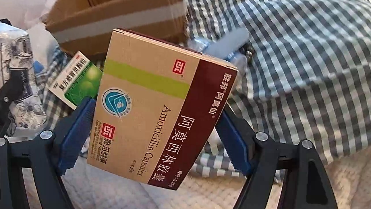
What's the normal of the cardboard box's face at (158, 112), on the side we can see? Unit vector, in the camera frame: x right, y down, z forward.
(0.08, 0.37, -0.93)
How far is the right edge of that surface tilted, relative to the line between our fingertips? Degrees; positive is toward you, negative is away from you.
6
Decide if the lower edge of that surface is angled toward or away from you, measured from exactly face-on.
Away.
